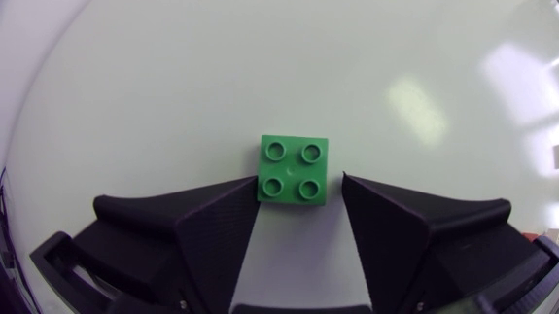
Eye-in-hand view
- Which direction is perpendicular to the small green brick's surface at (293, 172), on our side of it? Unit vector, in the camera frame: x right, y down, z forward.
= x=-0.14, y=-0.10, z=-0.98
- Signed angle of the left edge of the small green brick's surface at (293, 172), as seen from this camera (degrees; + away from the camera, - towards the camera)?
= 5
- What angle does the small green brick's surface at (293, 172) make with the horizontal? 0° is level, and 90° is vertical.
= 3°.
